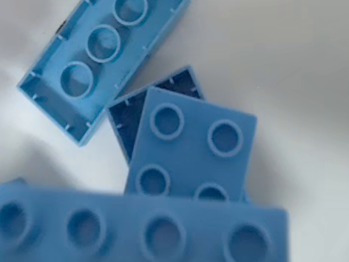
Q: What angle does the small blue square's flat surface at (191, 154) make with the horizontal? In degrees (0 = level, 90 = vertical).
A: 1 degree
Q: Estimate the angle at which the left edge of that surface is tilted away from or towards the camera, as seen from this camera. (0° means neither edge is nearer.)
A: 1 degree away
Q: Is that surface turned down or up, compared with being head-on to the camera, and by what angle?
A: 3 degrees down
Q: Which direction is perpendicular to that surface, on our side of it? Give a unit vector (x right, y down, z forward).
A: [-0.05, 0.01, -1.00]
